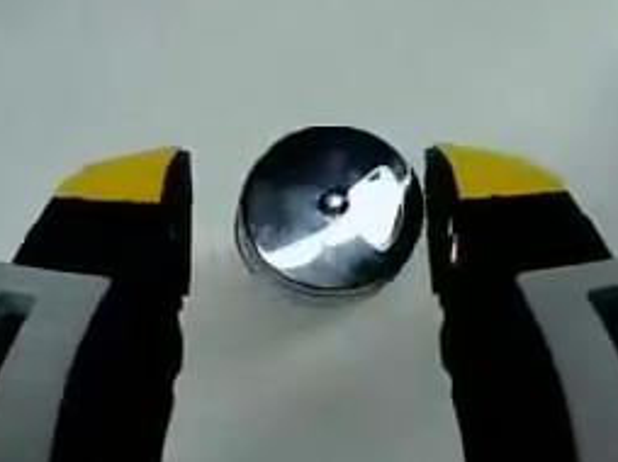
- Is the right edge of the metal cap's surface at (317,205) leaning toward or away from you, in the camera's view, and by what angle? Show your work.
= Normal (right, down, forward): x=0.00, y=-0.31, z=-0.95
Result: 1° away
